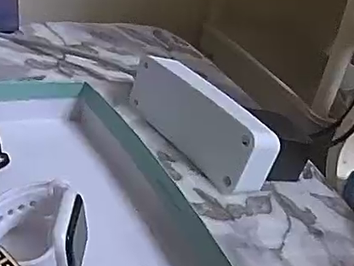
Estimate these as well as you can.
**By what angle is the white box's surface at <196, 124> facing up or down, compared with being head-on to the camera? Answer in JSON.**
{"direction": "up", "degrees": 2}

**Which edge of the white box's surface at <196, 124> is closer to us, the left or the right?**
The right edge

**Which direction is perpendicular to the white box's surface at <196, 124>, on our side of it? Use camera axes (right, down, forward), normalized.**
x=-0.71, y=-0.01, z=-0.70

